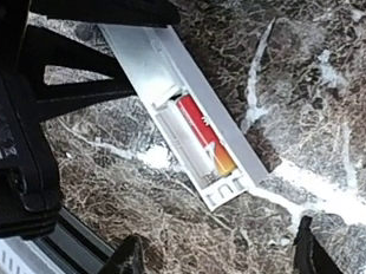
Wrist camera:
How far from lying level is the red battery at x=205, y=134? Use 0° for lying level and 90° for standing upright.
2°.

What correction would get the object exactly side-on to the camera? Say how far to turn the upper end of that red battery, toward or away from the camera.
Turn it 3° toward the camera.

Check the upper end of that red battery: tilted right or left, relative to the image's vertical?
Left.

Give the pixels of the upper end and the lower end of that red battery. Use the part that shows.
x=182, y=96 and x=229, y=172

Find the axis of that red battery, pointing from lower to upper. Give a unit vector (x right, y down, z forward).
(-0.52, -0.85, 0.08)

